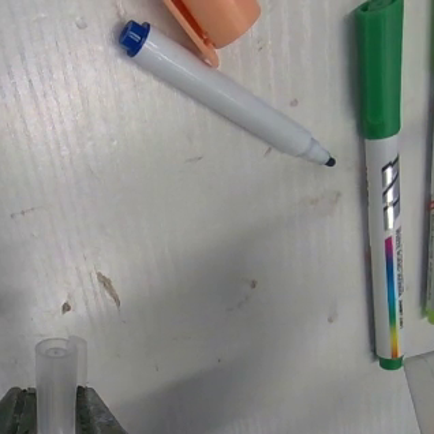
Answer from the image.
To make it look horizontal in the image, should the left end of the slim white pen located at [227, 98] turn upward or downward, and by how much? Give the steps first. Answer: Ends: left [122, 32]; right [332, 165]
Result: turn it 32° down
